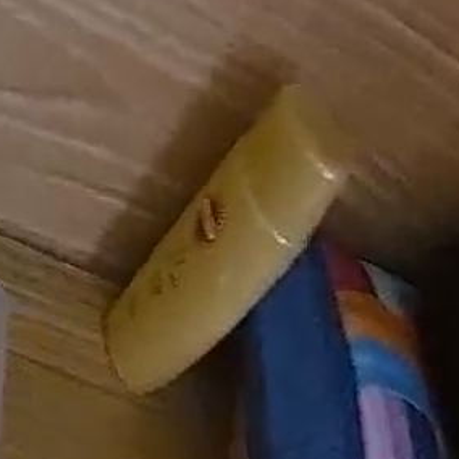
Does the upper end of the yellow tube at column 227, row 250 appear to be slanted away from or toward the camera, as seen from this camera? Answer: Toward the camera
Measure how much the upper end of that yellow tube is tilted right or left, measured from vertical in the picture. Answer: Right by 37 deg
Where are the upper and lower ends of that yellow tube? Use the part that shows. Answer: column 324, row 108 and column 119, row 384
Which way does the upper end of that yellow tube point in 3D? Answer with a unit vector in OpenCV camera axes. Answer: (0.56, -0.69, -0.45)
